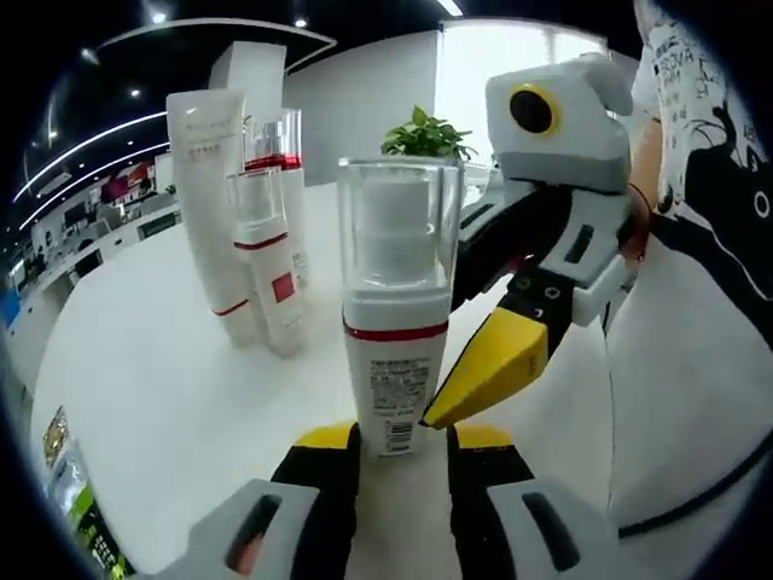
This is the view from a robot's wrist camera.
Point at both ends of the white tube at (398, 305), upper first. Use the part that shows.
(410, 157) and (385, 454)
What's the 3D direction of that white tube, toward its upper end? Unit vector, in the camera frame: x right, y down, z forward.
x=0.05, y=-0.90, z=-0.42
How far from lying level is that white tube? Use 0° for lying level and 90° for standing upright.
85 degrees
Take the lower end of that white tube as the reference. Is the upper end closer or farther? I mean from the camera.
closer
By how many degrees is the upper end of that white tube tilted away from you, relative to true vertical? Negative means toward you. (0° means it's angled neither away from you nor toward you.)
5
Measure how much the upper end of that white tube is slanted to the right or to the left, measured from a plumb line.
to the right by 2 degrees
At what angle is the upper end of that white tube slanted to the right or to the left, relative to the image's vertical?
to the right by 5 degrees
